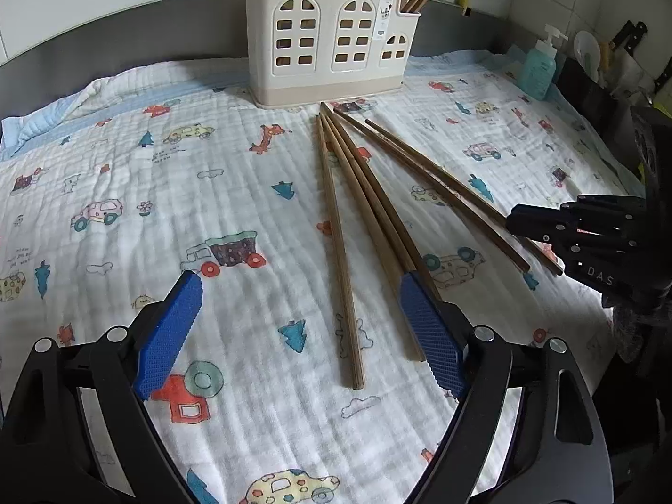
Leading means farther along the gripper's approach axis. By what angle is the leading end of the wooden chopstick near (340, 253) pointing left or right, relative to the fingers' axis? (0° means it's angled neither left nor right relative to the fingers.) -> left by 4 deg
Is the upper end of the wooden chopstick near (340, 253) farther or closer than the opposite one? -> farther
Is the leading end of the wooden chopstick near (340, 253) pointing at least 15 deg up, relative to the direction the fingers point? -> yes
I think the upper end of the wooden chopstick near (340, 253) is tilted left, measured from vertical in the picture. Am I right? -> yes
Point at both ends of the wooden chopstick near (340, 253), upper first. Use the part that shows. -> (316, 115) and (359, 389)
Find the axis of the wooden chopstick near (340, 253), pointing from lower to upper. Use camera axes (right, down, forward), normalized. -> [-0.13, -0.86, 0.49]
